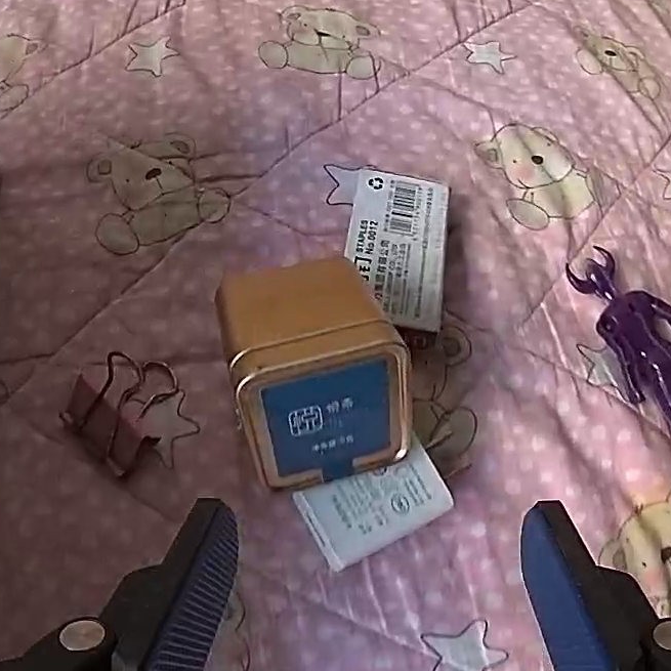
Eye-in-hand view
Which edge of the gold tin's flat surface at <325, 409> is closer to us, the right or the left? the left edge
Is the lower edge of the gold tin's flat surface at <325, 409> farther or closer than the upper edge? farther
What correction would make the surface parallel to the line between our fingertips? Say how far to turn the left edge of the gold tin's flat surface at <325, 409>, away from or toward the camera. turn it away from the camera by 17 deg
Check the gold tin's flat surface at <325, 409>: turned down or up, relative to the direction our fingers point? down
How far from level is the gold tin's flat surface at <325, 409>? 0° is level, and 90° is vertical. 58 deg
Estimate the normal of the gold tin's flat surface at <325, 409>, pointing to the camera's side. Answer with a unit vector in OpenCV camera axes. [0.24, 0.54, -0.80]
